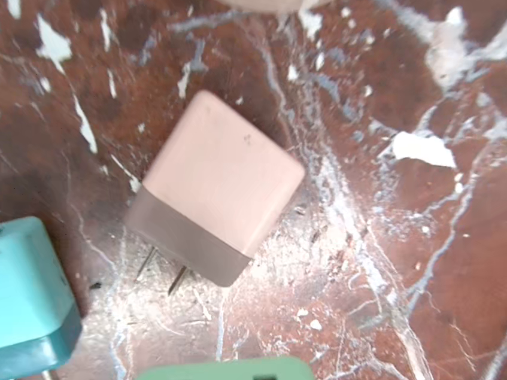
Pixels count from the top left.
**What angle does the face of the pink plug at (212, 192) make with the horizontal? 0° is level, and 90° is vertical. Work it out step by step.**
Normal (right, down, forward): x=0.17, y=0.21, z=-0.96
Up: x=0.16, y=0.23, z=-0.96
Result: 1°

